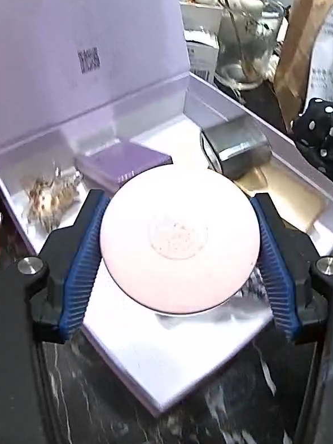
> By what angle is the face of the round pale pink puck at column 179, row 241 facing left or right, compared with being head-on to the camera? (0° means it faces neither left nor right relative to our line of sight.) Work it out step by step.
Normal (right, down, forward): [-0.04, -0.34, -0.94]
Result: 0 degrees
